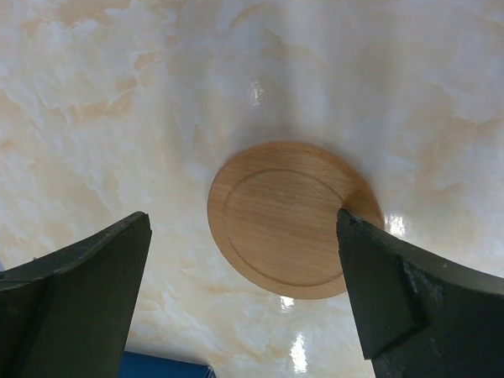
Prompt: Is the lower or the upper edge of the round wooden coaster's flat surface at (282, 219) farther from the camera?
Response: lower

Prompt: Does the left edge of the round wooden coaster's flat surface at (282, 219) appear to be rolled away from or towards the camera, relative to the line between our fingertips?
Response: away

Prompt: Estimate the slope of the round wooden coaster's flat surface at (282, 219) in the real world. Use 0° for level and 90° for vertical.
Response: 2 degrees

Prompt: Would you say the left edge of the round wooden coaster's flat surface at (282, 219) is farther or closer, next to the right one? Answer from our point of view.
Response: farther

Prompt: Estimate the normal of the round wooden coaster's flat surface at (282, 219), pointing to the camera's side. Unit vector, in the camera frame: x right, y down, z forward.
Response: x=-0.36, y=0.43, z=-0.82

